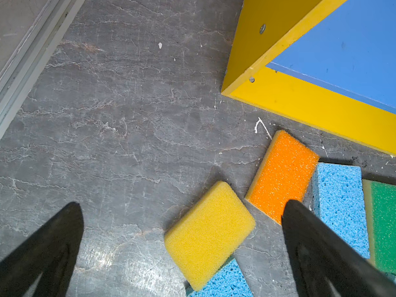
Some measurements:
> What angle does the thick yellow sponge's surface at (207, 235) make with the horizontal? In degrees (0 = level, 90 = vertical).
1°
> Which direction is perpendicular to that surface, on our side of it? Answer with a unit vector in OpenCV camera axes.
x=0.19, y=-0.03, z=-0.98
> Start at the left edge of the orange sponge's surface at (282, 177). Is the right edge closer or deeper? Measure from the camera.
Deeper
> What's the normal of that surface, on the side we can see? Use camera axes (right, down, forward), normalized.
x=0.17, y=-0.02, z=-0.99
